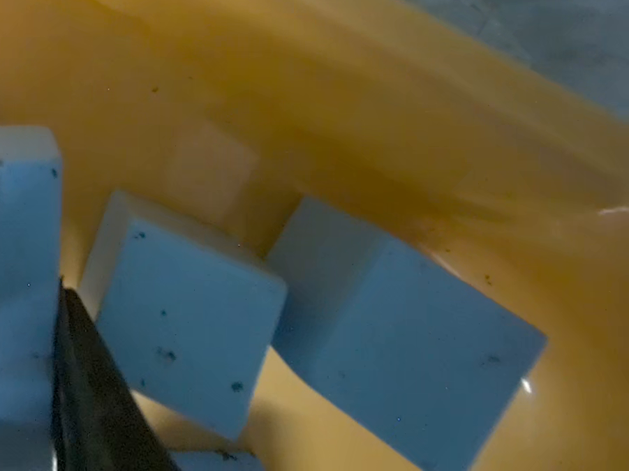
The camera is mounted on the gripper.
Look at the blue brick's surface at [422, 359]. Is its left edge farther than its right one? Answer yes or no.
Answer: No.
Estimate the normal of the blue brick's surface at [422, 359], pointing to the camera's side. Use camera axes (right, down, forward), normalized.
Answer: x=0.42, y=0.27, z=-0.87
